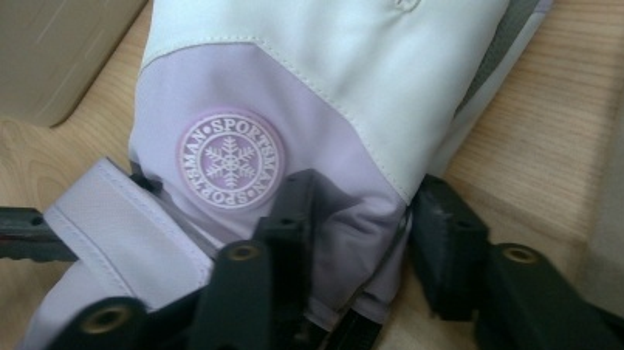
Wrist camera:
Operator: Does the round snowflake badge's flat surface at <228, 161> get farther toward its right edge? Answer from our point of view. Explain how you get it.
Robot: Normal (right, down, forward): (-0.12, 0.23, -0.97)
Result: No
